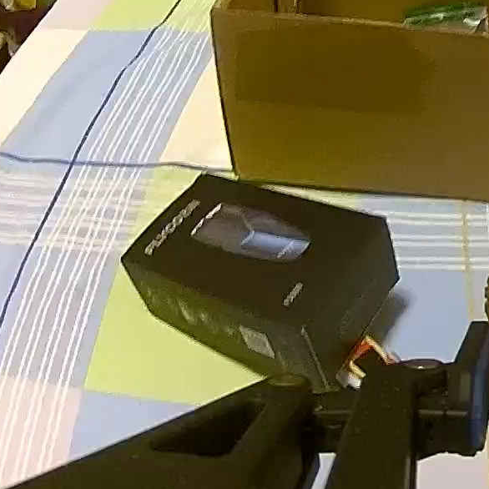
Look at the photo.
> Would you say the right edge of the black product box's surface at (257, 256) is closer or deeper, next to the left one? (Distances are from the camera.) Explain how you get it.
Normal (right, down, forward): [-0.29, -0.71, -0.64]
Result: closer
